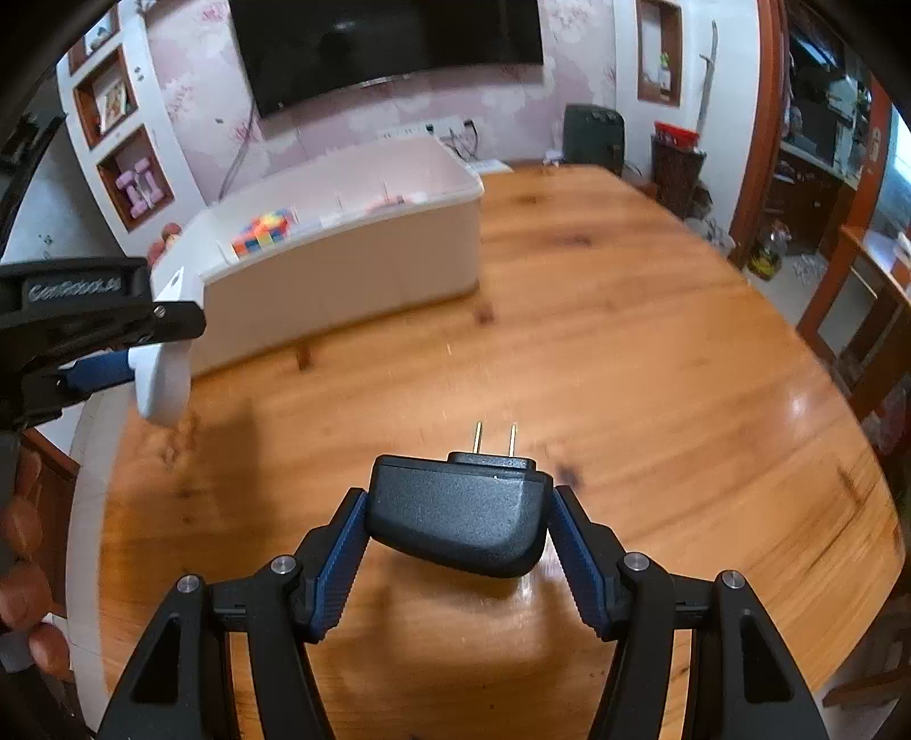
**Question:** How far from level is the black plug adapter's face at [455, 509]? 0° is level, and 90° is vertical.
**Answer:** 11°

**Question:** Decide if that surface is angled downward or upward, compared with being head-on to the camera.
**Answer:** Up

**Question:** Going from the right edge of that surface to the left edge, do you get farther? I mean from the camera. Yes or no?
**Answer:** Yes

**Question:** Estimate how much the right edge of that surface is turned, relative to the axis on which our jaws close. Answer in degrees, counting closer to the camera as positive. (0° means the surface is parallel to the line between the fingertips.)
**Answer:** 11

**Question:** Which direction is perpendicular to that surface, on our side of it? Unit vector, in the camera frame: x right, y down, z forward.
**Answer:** x=-0.20, y=-0.50, z=-0.84

